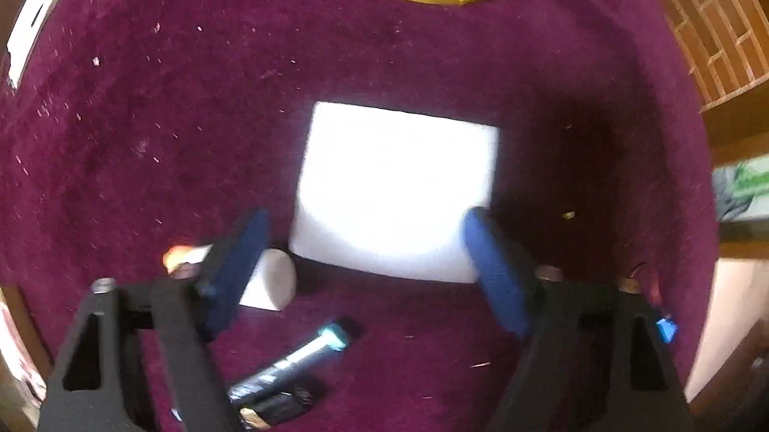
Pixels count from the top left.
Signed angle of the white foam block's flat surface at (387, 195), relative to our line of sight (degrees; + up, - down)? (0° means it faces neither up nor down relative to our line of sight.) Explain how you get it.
Normal (right, down, forward): [-0.05, 0.10, -0.99]
Result: -2
